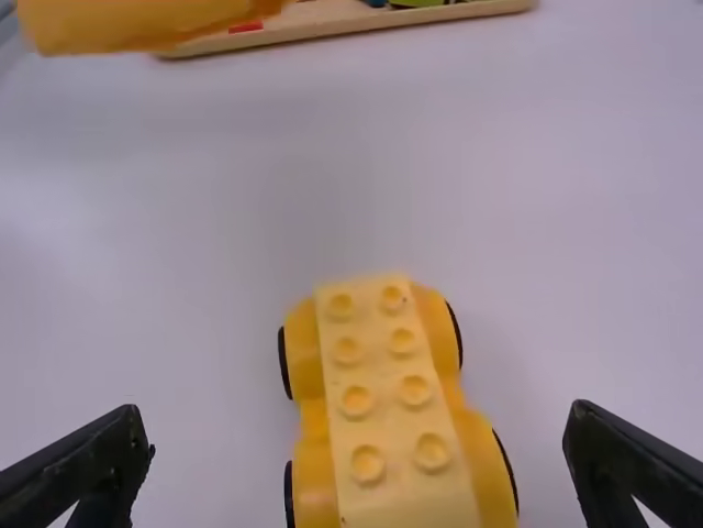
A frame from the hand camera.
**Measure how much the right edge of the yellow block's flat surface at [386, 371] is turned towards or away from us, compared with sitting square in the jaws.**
1° towards

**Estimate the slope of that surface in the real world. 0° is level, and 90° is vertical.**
2°

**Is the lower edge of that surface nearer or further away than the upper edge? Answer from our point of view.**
nearer

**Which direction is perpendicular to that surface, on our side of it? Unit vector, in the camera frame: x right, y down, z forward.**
[-0.03, -0.69, -0.72]

